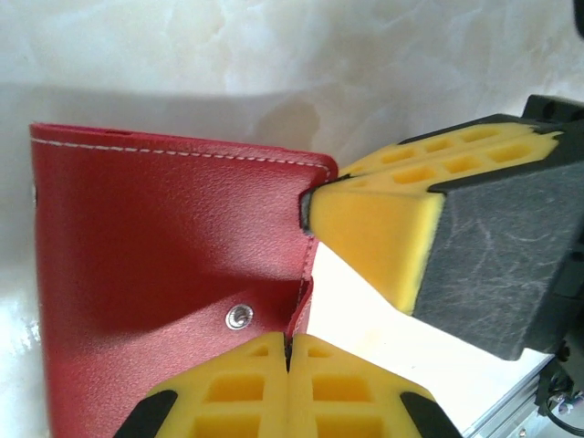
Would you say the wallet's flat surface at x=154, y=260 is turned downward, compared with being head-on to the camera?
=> yes
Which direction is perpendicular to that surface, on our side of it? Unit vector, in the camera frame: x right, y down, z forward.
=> x=0.43, y=0.34, z=-0.84
